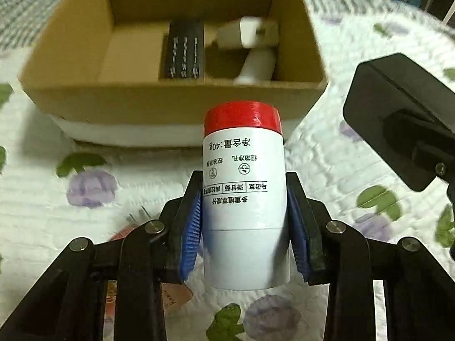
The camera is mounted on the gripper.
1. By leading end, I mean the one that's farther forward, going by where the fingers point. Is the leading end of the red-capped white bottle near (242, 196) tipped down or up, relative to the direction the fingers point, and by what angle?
Up by 50 degrees
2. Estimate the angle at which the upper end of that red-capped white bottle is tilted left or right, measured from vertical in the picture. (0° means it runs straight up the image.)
Left by 1 degree
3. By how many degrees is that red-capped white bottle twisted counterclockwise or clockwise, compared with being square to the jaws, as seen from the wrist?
Counterclockwise by 1 degree
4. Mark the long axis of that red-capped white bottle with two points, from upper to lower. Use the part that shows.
(241, 101) and (244, 289)
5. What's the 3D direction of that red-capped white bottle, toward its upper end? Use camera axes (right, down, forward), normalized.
(0.00, -0.98, 0.21)
